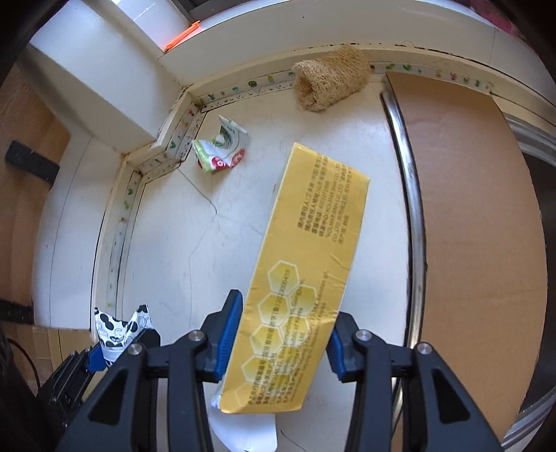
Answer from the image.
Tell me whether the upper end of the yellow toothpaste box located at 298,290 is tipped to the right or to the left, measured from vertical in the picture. To the right
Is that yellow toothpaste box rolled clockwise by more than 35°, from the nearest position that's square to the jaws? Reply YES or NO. NO
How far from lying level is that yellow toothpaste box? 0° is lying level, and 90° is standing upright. 3°
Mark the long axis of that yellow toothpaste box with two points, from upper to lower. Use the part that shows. 334,151 and 253,423
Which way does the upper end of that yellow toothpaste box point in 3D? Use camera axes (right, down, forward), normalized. x=0.28, y=-0.95, z=0.15
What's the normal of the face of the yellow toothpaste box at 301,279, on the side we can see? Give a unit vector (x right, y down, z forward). x=0.21, y=-0.11, z=-0.97
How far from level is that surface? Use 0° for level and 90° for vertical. 33°
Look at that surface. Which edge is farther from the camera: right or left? The right edge
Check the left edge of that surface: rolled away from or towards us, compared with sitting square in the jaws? Towards us
